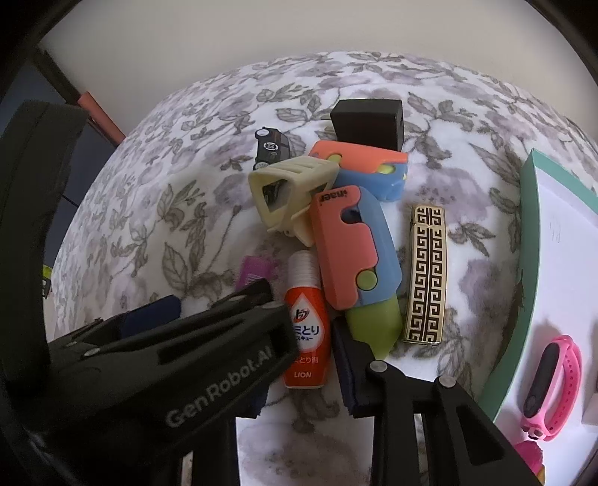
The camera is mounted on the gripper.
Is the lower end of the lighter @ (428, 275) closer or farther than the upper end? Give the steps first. Ends: lower (421, 344); upper (428, 205)
Axis, upper to lower (right, down, forward): [-0.23, 0.90, -0.38]
Result: closer
